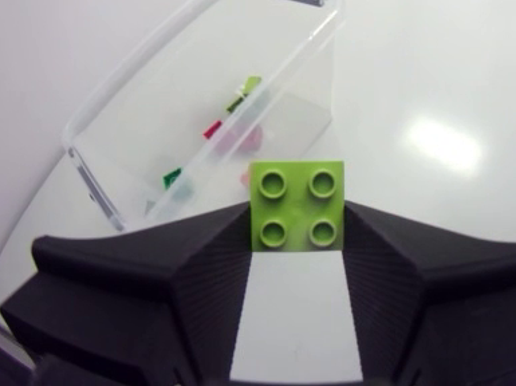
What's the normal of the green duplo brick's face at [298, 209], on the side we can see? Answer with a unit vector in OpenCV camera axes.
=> [-0.12, 0.09, -0.99]
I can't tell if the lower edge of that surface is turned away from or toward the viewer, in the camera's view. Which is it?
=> Away
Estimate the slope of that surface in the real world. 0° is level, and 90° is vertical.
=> 29 degrees
